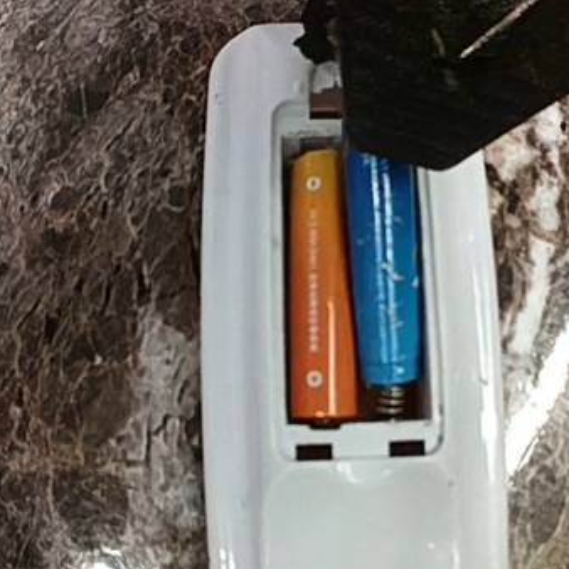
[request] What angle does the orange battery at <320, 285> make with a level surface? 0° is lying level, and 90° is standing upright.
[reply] 1°
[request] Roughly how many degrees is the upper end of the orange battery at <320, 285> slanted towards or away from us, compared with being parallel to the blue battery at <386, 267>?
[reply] 5° away from us
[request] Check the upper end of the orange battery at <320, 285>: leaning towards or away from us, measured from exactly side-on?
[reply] away from us
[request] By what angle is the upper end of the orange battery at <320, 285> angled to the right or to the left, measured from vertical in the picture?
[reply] 4° to the left
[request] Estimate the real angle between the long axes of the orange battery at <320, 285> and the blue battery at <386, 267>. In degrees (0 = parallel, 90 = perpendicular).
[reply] 5°
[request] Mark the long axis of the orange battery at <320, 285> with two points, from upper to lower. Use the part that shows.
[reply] <312, 150> and <329, 419>
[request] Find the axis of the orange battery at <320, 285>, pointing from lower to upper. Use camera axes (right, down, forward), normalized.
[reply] x=-0.05, y=-0.98, z=0.20
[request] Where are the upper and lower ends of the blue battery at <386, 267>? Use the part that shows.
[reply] <380, 147> and <390, 388>
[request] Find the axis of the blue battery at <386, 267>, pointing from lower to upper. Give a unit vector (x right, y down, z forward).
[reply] x=-0.03, y=-0.99, z=0.11
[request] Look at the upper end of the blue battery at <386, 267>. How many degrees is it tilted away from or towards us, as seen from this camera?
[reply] 8° away from us
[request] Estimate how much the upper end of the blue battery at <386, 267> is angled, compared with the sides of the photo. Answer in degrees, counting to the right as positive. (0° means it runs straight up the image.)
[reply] -2
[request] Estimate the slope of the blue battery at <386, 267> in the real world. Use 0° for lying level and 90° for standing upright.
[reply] 6°
